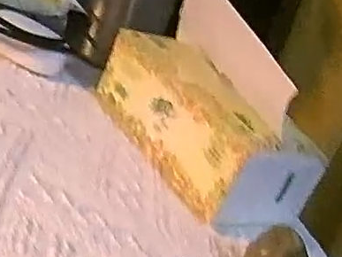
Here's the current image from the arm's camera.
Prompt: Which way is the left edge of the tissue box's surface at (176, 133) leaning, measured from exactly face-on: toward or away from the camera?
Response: Away from the camera.

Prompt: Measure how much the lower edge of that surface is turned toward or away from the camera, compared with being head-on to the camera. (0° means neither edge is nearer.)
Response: Toward the camera by 7°.

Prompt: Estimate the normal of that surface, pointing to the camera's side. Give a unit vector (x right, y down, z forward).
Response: x=-0.66, y=-0.10, z=-0.74

